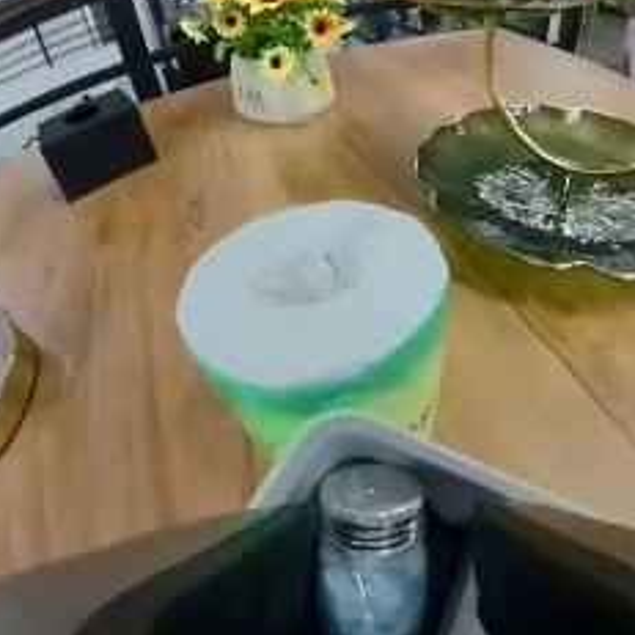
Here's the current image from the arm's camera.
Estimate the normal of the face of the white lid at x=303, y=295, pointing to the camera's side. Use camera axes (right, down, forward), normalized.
[-0.17, -0.62, -0.76]

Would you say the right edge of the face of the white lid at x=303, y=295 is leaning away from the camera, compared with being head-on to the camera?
No.

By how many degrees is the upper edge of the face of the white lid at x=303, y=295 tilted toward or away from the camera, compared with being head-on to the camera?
42 degrees away from the camera.

